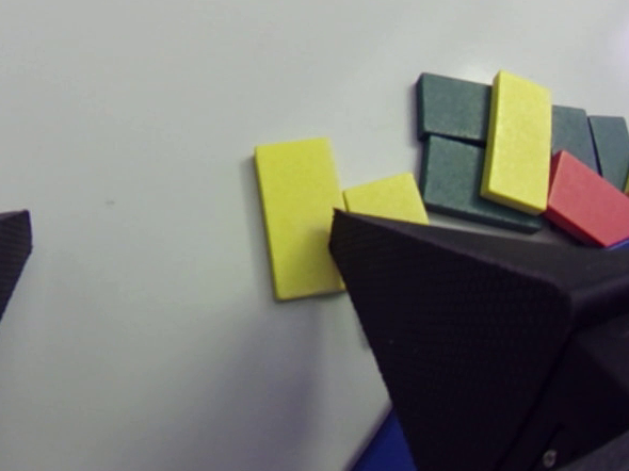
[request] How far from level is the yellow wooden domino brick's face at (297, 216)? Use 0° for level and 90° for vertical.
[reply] 0°
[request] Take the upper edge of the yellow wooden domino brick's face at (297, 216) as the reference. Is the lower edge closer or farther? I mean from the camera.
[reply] Closer
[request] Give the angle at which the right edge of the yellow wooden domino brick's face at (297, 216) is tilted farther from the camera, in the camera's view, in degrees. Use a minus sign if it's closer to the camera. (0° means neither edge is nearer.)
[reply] 8
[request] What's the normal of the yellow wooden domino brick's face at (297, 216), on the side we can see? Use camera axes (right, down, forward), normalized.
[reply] [0.17, -0.21, -0.96]
